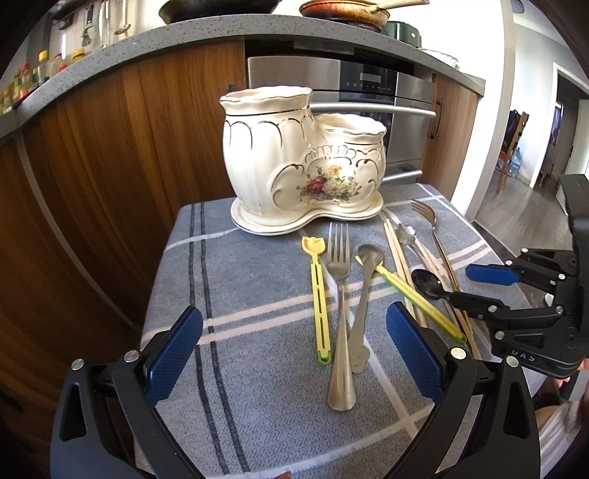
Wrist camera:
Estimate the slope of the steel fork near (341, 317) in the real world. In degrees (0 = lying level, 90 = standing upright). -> 0 degrees
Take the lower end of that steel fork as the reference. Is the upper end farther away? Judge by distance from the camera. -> Yes
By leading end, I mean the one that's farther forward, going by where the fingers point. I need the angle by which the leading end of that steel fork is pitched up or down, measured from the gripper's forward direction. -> Up by 28 degrees
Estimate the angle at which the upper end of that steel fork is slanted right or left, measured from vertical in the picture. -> Left by 2 degrees
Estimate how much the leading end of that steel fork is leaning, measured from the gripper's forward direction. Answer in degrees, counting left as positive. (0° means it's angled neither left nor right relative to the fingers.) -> -6
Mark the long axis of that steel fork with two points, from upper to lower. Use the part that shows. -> (335, 222) and (341, 410)
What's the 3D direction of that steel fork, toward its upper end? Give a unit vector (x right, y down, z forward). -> [0.09, -0.67, 0.74]
